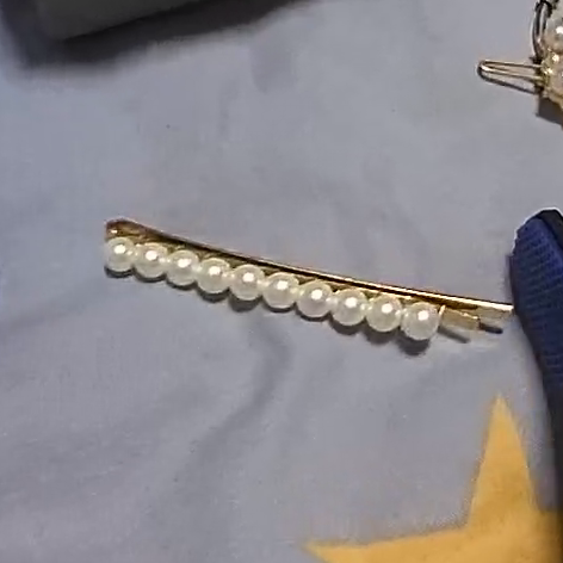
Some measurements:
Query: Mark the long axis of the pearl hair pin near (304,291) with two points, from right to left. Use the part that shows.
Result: (509,327) and (101,242)
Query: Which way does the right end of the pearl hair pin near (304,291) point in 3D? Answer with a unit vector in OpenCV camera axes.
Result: [0.97, 0.22, -0.07]
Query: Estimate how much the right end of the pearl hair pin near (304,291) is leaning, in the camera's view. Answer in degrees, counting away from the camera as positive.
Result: -2
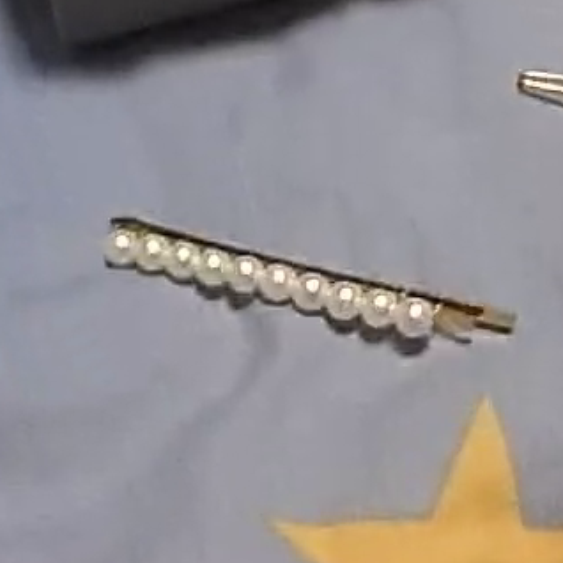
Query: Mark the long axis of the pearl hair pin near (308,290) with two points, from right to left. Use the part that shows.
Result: (511,338) and (106,238)
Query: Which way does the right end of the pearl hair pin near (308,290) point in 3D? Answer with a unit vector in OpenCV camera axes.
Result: [0.95, 0.24, -0.22]
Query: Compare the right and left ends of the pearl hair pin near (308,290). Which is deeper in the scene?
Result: the left end
